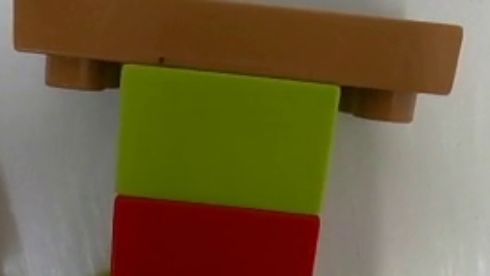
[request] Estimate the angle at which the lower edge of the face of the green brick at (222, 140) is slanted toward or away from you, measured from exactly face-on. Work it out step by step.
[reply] Normal (right, down, forward): x=0.03, y=0.09, z=-1.00
Result: away from me by 5°
